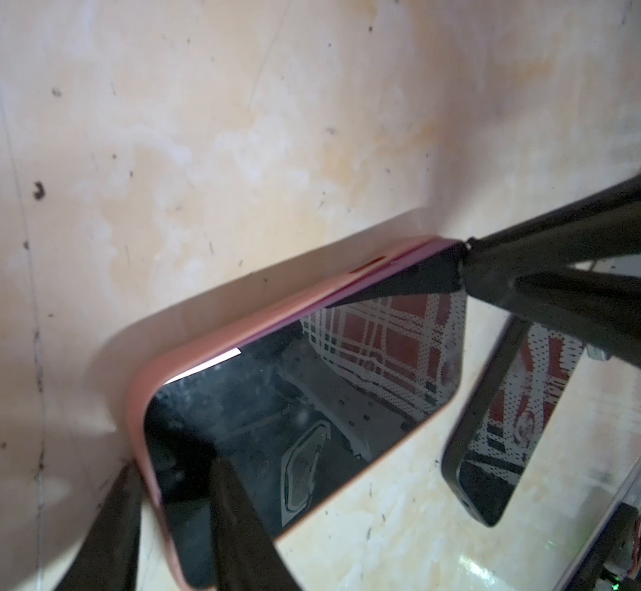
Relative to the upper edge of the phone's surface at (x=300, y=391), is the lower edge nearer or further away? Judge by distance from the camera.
further away
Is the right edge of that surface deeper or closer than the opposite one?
deeper
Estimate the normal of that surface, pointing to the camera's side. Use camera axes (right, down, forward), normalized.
(0.74, 0.15, -0.66)
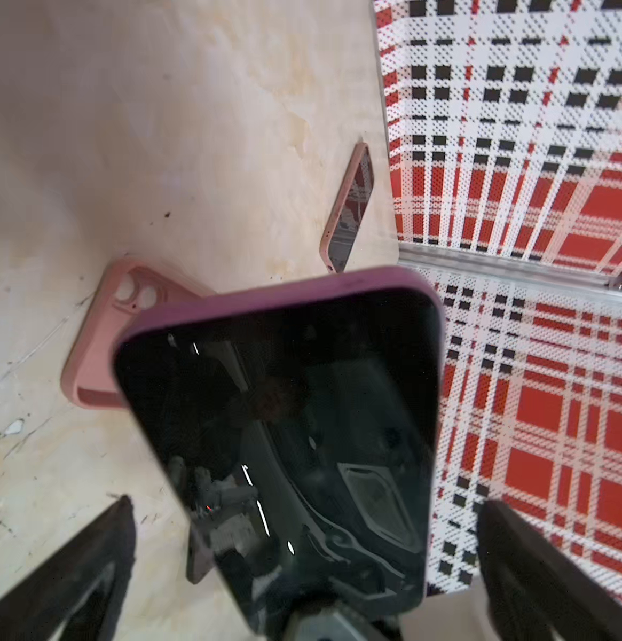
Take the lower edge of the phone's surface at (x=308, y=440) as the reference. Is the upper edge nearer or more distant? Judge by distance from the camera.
nearer
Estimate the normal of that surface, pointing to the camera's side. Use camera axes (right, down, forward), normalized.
(0.10, 0.55, -0.83)
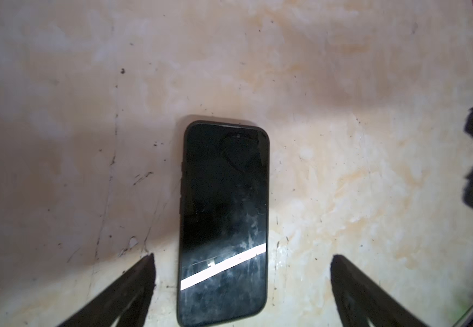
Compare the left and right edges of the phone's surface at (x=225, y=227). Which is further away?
right
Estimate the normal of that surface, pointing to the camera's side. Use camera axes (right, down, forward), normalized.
(0.31, -0.03, -0.95)
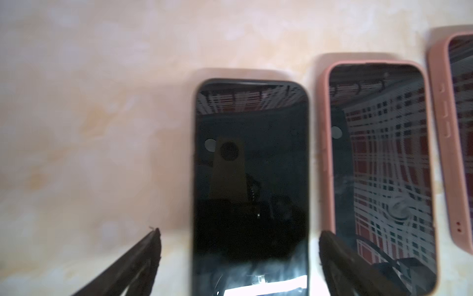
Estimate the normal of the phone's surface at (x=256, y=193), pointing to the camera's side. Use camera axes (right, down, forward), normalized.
(0.08, -0.01, -1.00)
